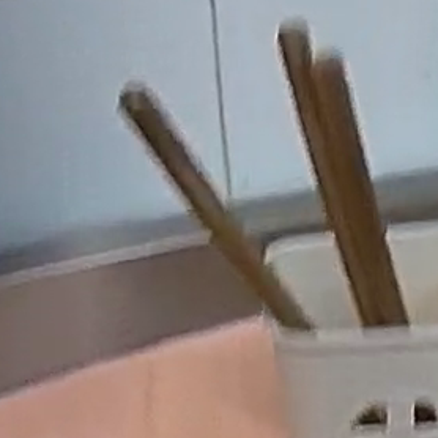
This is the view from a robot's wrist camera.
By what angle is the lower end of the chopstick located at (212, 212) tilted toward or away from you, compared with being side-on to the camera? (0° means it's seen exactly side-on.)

37 deg away.

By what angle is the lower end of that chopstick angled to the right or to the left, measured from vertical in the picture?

35 deg right.

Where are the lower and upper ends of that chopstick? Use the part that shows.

(302, 336) and (126, 86)

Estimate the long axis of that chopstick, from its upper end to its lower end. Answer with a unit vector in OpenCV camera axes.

[0.47, 0.65, 0.60]

